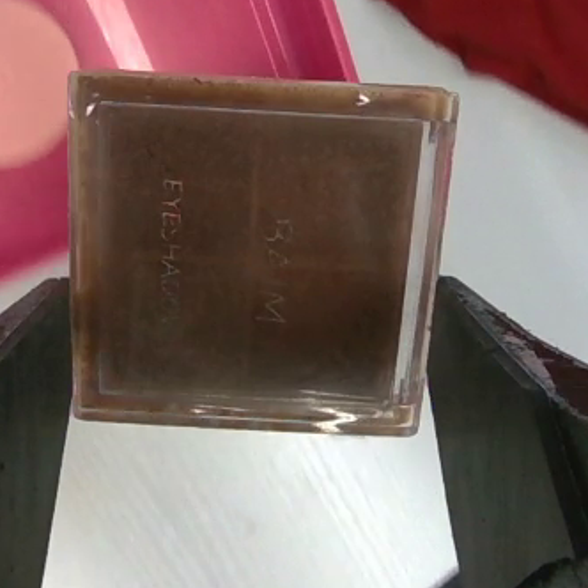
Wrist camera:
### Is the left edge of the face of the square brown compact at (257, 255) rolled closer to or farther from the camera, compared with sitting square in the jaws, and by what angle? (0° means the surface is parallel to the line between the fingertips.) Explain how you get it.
Normal (right, down, forward): x=0.06, y=0.38, z=-0.92
Line between the fingertips: x=1.00, y=-0.01, z=0.04
Result: closer by 1 degree

